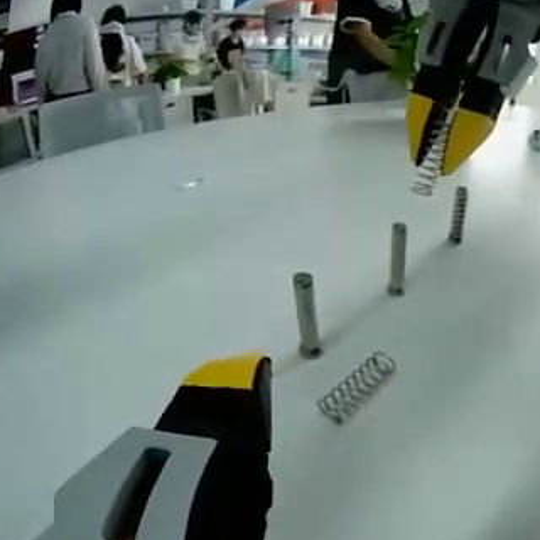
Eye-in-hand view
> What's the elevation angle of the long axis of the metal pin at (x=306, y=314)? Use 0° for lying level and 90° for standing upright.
88 deg
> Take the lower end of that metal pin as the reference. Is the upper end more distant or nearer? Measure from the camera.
Nearer
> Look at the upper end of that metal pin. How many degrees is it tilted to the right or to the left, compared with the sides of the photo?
To the left by 7 deg
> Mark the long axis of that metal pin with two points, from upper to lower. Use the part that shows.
(x=302, y=272) and (x=312, y=357)
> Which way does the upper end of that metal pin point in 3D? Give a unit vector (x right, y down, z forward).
x=-0.11, y=-0.83, z=-0.55
